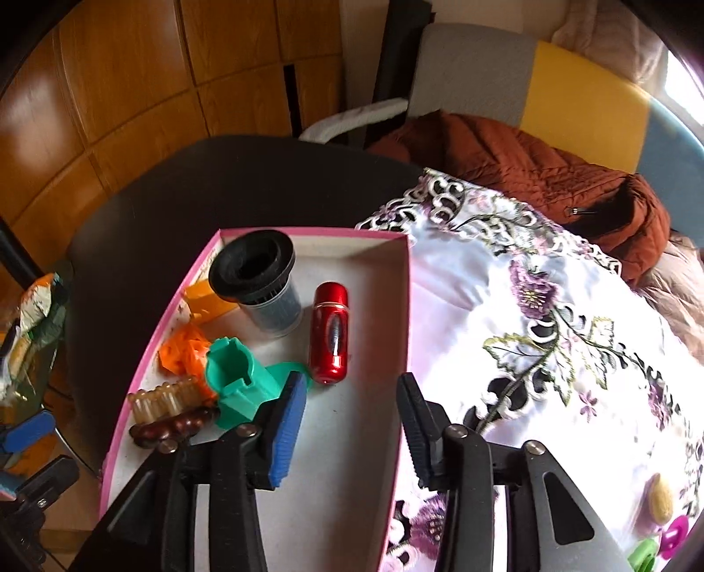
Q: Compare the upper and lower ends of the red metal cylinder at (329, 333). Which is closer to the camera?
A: The lower end.
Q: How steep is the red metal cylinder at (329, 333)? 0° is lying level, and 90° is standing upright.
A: 6°.
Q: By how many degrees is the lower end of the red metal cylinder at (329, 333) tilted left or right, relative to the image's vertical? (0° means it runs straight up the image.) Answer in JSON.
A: {"direction": "left", "degrees": 2}
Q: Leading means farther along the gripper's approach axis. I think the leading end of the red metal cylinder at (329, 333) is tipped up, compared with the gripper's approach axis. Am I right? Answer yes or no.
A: Yes.
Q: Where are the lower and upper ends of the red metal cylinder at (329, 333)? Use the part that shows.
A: (327, 384) and (331, 281)
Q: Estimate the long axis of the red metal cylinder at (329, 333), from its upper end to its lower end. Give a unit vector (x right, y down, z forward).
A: x=0.00, y=0.83, z=-0.56
